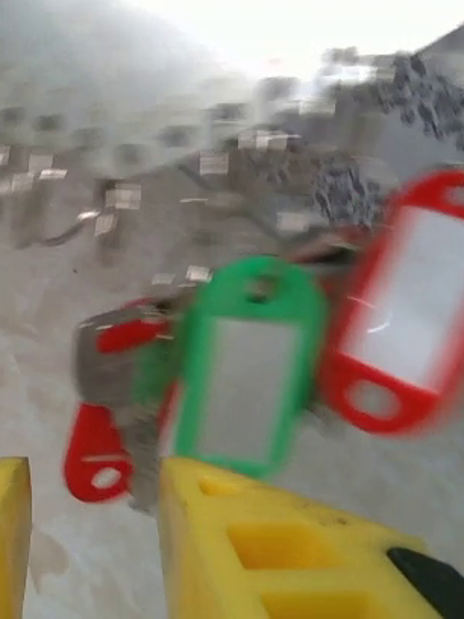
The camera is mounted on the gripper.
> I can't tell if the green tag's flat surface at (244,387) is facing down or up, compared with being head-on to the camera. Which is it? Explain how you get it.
Normal (right, down, forward): x=0.23, y=0.28, z=-0.93
Result: Down
